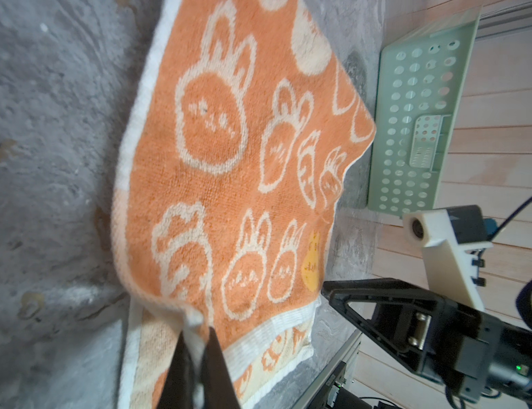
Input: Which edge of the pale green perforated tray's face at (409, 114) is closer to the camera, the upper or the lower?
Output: upper
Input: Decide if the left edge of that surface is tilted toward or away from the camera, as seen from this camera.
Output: away
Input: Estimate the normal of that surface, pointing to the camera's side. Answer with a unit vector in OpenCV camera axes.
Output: (-0.60, 0.45, -0.66)
